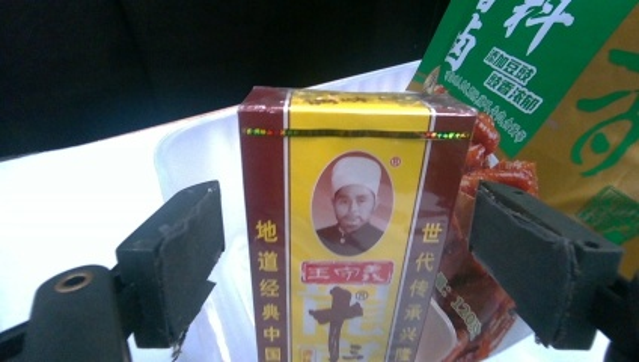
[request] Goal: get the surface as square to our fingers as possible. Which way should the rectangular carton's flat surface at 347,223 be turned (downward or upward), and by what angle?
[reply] Turn it up by 9°.
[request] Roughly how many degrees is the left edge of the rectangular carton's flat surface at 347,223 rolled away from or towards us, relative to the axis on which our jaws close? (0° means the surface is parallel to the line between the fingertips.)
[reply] Towards by 1°.
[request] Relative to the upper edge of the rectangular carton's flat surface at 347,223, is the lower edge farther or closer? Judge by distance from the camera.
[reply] Farther.
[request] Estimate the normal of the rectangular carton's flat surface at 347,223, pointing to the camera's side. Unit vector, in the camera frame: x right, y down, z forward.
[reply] [0.02, 0.45, -0.89]
